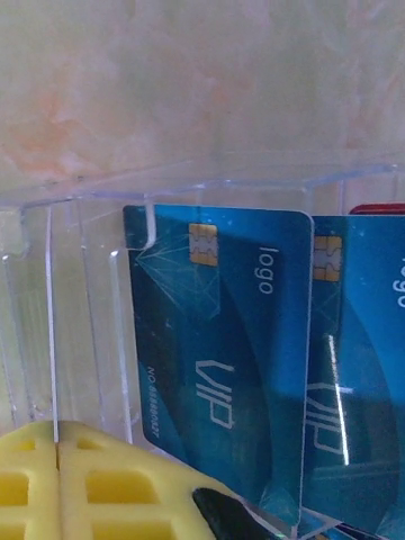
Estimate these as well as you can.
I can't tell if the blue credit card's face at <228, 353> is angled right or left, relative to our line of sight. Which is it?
Left.
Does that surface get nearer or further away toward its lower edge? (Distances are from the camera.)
Further away.
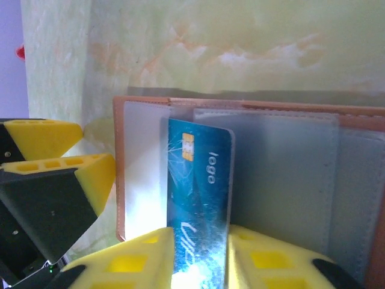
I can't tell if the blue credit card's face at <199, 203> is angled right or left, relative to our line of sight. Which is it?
Left.
